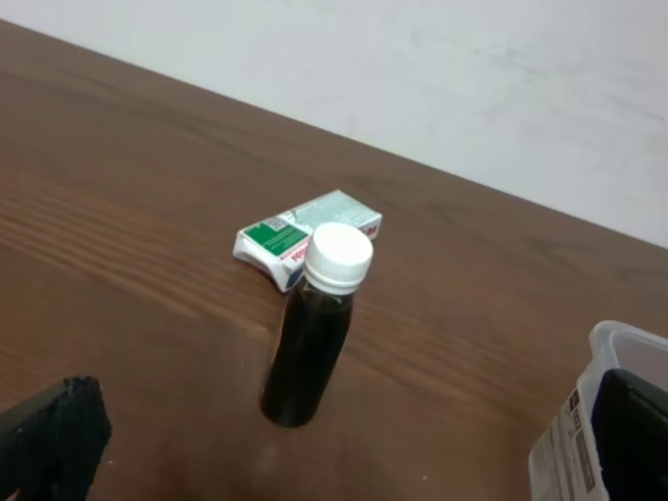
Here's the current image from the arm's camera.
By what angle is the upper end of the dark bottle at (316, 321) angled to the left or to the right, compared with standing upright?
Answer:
left by 1 degree
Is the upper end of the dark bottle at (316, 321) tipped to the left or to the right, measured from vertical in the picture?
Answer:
right
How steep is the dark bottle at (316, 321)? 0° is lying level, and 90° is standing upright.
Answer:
82 degrees
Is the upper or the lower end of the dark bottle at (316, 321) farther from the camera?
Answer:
lower
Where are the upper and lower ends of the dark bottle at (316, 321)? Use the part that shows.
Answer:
(348, 225) and (281, 425)
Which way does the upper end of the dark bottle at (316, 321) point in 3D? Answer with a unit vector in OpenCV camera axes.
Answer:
[0.28, -0.84, -0.46]
